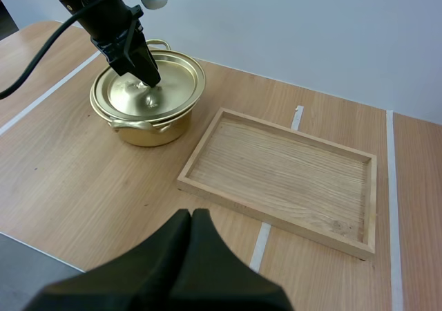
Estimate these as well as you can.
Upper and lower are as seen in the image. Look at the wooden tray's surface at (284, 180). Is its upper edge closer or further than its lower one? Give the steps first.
Normal (right, down, forward): [0.04, -0.60, -0.80]
Result: Further
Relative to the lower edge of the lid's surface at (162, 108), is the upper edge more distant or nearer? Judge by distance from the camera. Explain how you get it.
Normal (right, down, forward): [0.04, -0.60, -0.80]
Result: More distant
